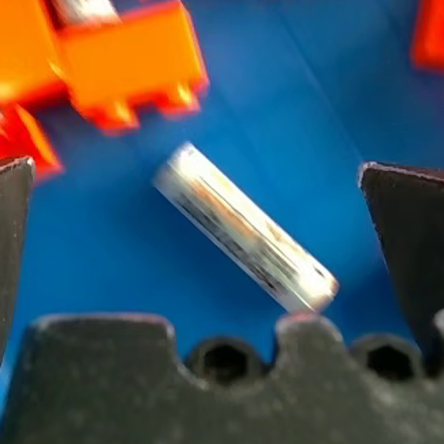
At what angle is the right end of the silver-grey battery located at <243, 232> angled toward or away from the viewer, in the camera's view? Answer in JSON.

{"direction": "away", "degrees": 7}

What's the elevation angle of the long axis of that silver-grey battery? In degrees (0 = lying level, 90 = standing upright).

2 degrees

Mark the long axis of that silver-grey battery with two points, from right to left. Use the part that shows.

<324, 308> and <168, 160>

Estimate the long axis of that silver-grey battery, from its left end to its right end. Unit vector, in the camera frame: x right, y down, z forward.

(0.72, 0.69, 0.08)

